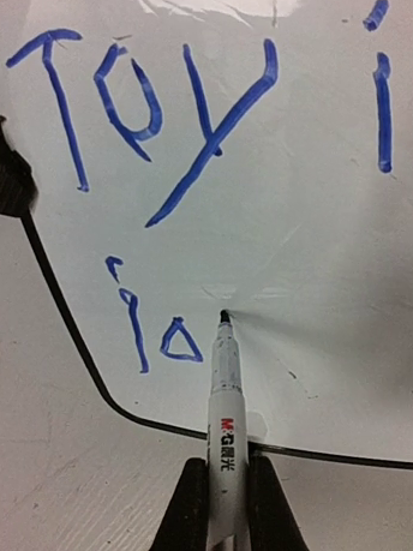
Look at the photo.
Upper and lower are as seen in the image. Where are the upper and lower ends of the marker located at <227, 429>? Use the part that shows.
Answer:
<227, 310> and <227, 548>
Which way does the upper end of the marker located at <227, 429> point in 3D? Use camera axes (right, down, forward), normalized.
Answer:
x=0.04, y=-0.53, z=0.85
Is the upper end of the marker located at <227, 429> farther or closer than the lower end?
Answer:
farther
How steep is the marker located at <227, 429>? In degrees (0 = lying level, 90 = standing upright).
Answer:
26 deg
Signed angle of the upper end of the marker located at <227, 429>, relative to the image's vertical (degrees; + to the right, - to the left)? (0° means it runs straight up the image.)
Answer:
0
